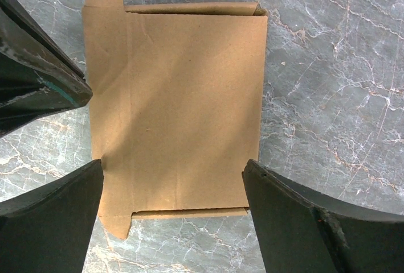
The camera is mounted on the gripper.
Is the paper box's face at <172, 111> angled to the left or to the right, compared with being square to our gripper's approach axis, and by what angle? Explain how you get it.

Normal (right, down, forward): x=0.17, y=0.19, z=-0.97
Fingers: x=-0.07, y=-0.77, z=0.63
Result: 5 degrees right

